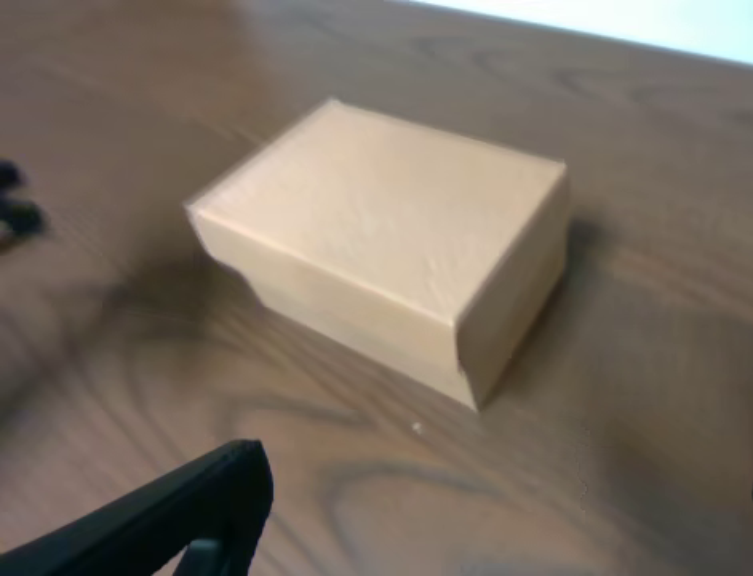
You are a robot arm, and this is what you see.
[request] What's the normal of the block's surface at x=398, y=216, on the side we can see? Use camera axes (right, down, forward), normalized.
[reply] x=-0.25, y=-0.63, z=-0.74
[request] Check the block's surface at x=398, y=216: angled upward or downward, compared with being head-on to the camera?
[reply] up
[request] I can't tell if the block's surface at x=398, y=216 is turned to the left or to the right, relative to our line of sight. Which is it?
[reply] left
